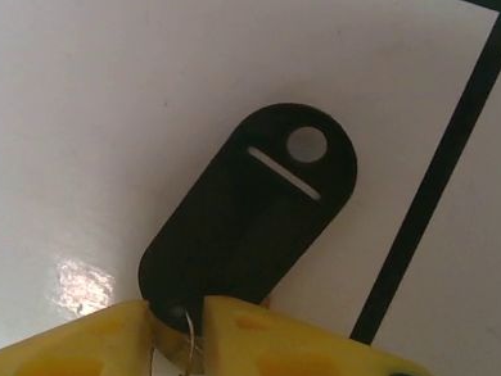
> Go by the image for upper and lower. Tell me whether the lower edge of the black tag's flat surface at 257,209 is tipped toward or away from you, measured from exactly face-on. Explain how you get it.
Normal (right, down, forward): [-0.03, 0.16, -0.99]
Result: Away
